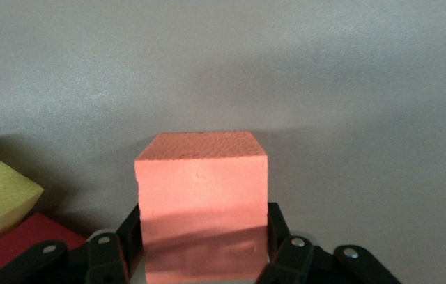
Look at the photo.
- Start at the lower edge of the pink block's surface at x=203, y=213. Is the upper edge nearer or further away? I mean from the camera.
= Nearer
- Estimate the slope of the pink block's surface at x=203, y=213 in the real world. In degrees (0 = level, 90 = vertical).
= 2 deg
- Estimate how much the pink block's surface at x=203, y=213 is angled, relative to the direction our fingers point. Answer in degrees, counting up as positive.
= -5
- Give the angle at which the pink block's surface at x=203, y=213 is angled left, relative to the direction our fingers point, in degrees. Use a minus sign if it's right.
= -3
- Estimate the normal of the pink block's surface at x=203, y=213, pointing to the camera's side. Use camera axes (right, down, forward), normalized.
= [0.04, 0.25, -0.97]
